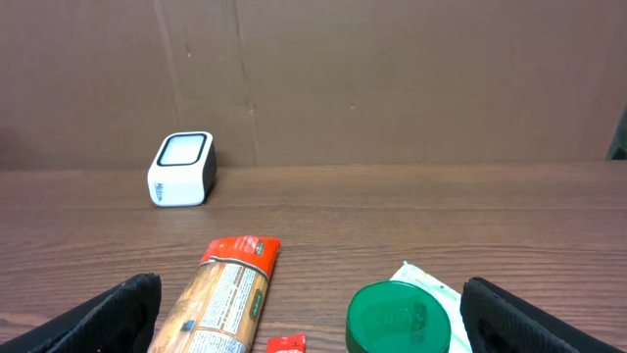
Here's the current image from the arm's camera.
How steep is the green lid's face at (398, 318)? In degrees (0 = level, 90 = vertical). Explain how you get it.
Normal (right, down, forward): (-0.04, -0.93, -0.38)
Up: (-0.06, -0.90, -0.43)
Result: 4 deg.
